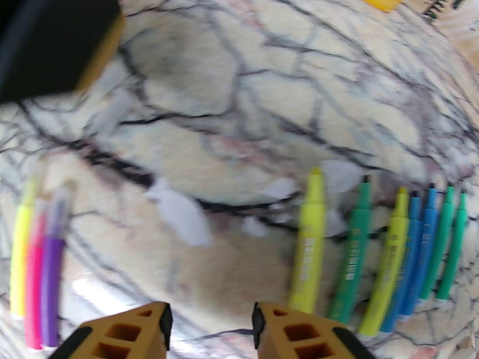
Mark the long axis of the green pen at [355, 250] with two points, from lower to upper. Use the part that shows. [337, 322] and [365, 175]
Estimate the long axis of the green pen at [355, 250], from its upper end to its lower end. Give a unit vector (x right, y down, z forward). x=-0.20, y=0.95, z=-0.22
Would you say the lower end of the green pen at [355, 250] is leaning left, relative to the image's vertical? Yep.
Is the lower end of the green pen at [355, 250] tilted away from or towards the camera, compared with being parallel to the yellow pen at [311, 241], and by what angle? Towards the camera by 2°.
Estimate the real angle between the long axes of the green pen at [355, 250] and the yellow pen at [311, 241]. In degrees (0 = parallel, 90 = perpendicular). 6°.
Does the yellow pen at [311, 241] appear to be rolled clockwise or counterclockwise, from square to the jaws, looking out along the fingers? Clockwise.
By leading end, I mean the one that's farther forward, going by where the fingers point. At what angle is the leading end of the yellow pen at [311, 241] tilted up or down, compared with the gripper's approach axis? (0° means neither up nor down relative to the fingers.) Up by 47°.
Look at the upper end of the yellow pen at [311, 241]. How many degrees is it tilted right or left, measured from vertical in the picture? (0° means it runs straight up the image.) Right by 6°.
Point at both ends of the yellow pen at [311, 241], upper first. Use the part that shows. [315, 167] and [300, 312]
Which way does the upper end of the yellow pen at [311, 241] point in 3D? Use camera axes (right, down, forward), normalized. x=0.10, y=-0.97, z=0.24
